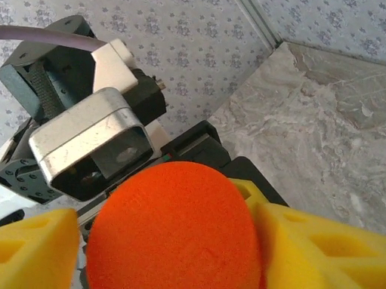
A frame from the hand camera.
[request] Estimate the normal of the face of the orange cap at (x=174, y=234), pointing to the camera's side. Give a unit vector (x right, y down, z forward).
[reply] [-0.18, -0.49, -0.86]
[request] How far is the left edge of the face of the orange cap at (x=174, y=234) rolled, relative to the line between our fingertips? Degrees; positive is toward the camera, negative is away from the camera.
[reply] -14
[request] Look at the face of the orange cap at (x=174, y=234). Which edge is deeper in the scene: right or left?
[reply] Left
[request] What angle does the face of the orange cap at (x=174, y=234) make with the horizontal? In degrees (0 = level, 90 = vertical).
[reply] 28 degrees
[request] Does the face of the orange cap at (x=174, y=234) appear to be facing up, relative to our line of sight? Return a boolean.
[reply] True
